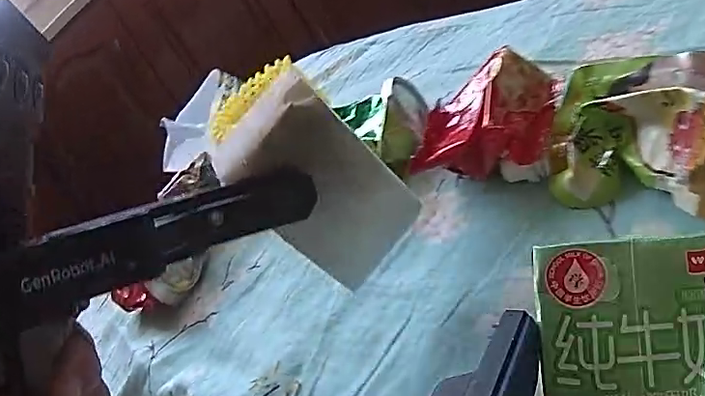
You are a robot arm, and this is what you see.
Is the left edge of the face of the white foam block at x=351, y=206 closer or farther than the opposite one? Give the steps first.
Normal (right, down, forward): [0.21, 0.38, -0.90]
Result: Closer

